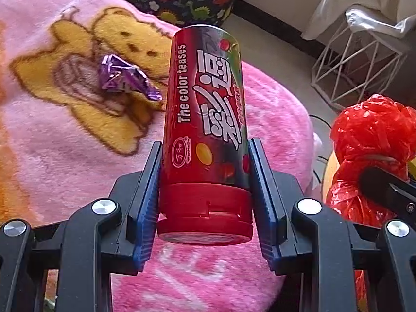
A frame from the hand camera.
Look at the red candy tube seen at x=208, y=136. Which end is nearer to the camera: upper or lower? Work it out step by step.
Ends: lower x=208, y=246; upper x=207, y=24
Axis, upper to lower (right, down, forward): (0.01, 0.93, -0.37)
Result: Lower.

